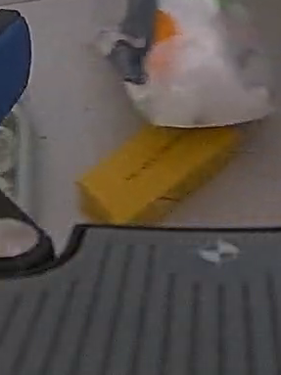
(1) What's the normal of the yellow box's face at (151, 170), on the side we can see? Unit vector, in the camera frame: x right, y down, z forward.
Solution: x=-0.07, y=-0.34, z=-0.94
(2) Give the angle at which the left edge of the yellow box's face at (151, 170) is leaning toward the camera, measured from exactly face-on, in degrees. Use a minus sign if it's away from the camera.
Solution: -4
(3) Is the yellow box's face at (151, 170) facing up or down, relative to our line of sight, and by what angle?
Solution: 21 degrees up
